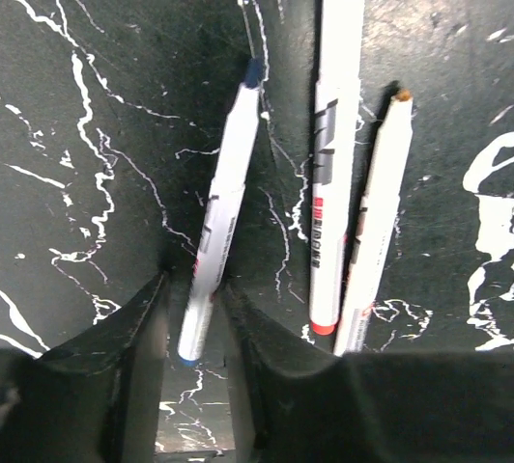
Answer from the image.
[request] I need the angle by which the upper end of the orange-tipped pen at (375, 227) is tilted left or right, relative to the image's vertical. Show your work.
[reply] Ends: upper (404, 89); lower (347, 357)
Result: 12 degrees right
